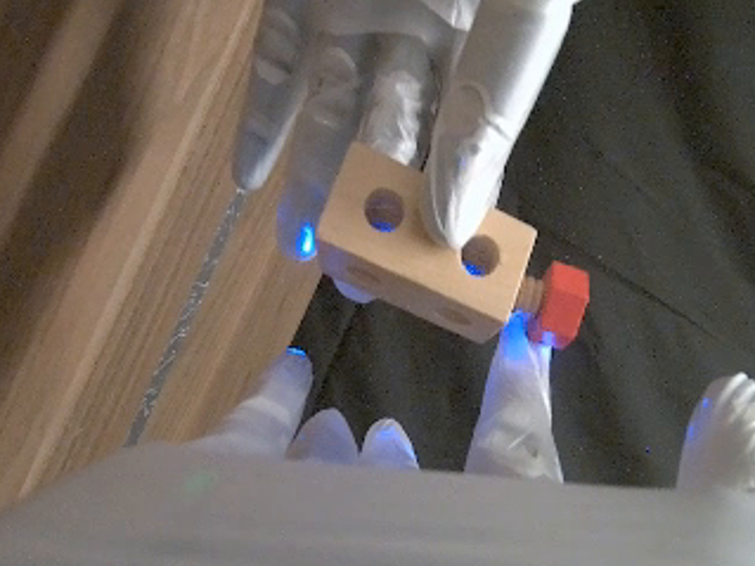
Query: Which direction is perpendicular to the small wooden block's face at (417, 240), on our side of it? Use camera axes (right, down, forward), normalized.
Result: (0.04, -0.29, -0.96)
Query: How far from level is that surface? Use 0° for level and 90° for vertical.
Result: 86 degrees
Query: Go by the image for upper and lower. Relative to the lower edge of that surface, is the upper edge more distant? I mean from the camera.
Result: Yep
